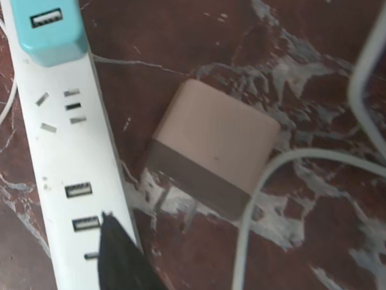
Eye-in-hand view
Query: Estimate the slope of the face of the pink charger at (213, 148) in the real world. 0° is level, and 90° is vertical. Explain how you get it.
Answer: Normal (right, down, forward): [0.21, 0.02, -0.98]
Up: [0.20, 0.06, -0.98]
Result: 2 deg.
